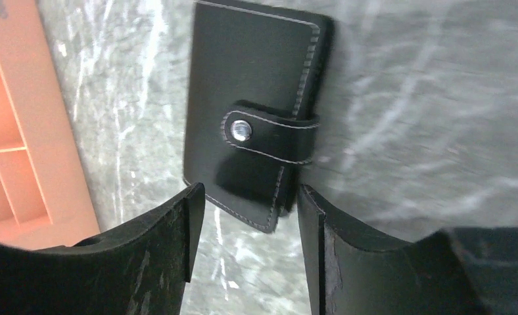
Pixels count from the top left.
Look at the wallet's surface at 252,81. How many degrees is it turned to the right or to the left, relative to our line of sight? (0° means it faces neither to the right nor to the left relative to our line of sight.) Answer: 35 degrees left
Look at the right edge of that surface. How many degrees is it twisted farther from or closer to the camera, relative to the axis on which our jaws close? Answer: 33 degrees closer
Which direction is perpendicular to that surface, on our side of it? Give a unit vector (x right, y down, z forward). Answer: (-0.55, 0.25, -0.79)
